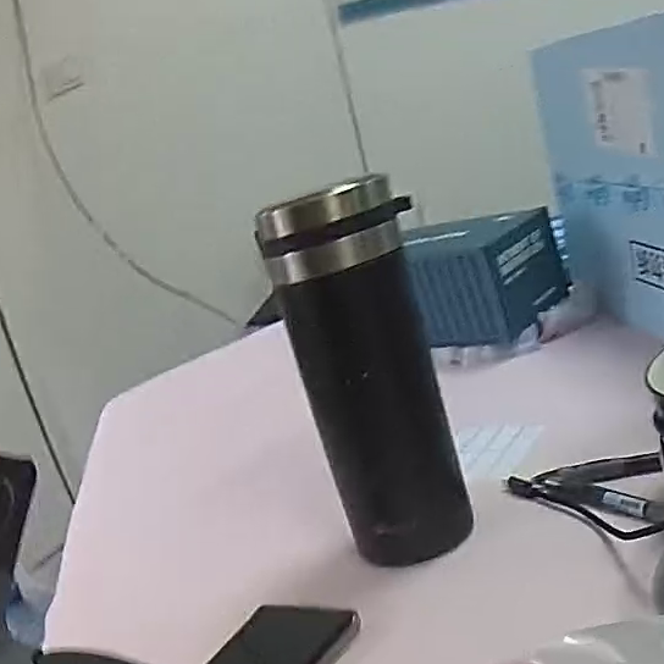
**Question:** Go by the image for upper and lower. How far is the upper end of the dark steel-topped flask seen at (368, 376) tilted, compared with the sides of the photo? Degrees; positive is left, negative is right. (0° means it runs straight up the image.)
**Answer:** 17

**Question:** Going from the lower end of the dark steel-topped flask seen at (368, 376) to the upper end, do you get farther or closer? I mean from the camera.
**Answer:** Closer

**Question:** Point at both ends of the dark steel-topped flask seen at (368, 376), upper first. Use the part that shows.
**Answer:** (316, 190) and (426, 562)

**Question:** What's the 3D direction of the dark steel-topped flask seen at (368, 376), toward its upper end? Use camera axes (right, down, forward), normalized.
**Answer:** (-0.30, -0.94, -0.18)

